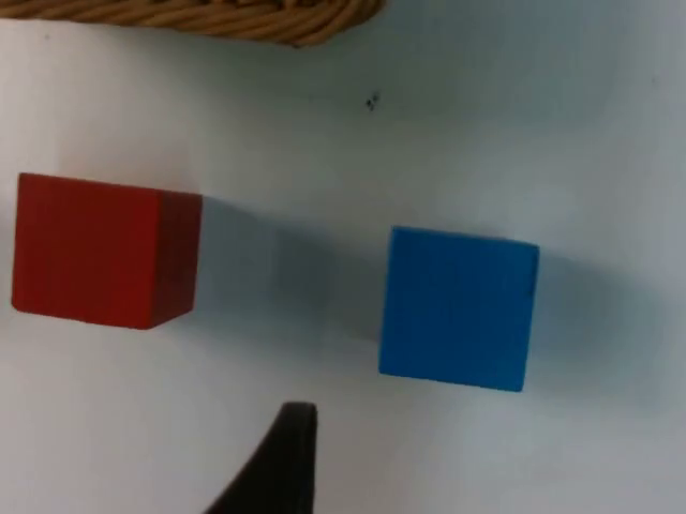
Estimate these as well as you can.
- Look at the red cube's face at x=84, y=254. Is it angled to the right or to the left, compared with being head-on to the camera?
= left
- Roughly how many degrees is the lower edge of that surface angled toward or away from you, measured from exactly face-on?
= away by 3 degrees
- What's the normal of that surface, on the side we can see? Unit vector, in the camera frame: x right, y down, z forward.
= x=-0.09, y=0.04, z=-1.00
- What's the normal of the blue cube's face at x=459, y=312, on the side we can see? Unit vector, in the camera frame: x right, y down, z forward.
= x=-0.08, y=0.04, z=-1.00
